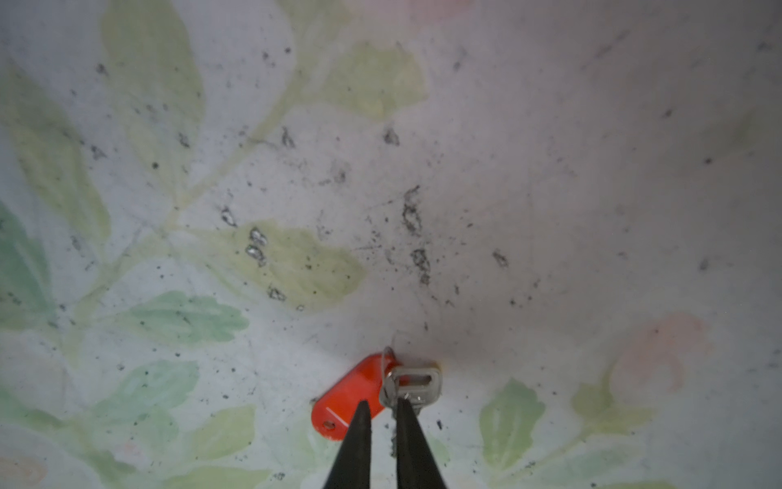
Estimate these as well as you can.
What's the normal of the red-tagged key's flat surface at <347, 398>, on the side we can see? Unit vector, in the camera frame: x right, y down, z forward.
[-0.08, 0.23, -0.97]
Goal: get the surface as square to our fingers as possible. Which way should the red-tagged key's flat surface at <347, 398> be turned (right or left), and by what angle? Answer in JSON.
{"turn": "right", "degrees": 7}
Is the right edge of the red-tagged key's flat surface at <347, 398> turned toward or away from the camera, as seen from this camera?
toward
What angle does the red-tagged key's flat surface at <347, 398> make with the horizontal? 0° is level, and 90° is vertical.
9°
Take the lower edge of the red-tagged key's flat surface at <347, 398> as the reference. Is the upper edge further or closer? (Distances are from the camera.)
closer
